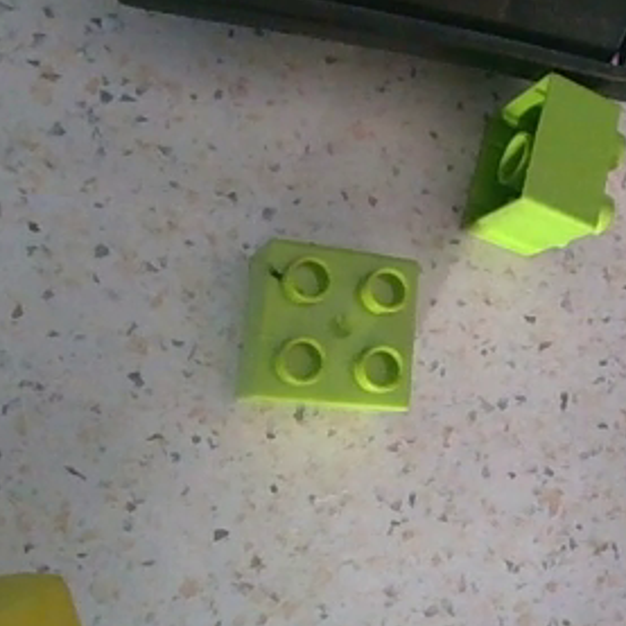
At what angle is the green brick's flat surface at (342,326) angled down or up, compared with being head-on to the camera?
up by 7°
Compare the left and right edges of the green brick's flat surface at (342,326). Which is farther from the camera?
right
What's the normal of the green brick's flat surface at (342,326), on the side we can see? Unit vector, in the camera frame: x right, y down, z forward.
(0.20, -0.13, -0.97)
